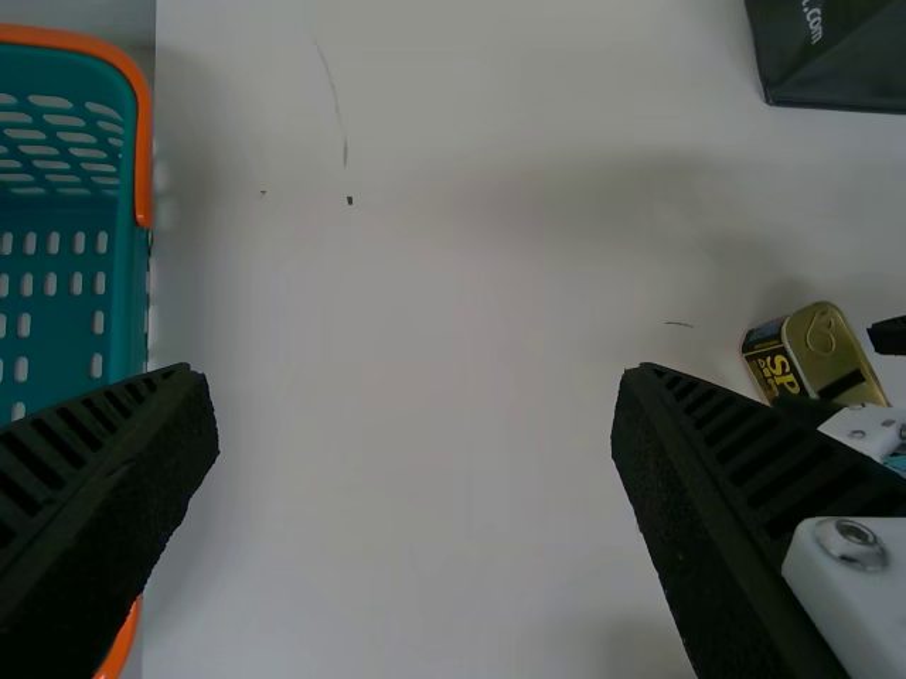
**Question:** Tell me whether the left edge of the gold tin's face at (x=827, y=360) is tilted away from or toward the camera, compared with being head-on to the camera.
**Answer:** Toward.

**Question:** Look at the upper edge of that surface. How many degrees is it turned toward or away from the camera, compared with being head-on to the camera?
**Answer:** 11° away.

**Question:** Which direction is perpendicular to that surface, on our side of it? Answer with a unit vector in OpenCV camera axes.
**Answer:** (0.11, -0.17, -0.98)

